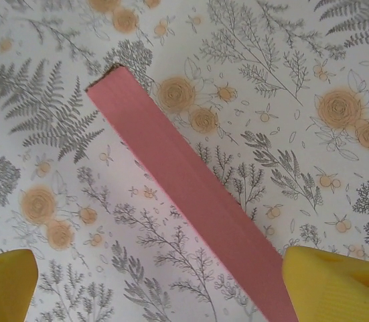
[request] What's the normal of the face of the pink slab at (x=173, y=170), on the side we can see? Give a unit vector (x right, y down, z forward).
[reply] (0.09, -0.06, -0.99)
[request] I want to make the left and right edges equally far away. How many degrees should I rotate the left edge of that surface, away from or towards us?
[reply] turn it away from us by 3°
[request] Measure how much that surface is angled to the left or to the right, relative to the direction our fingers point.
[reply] to the left by 1°
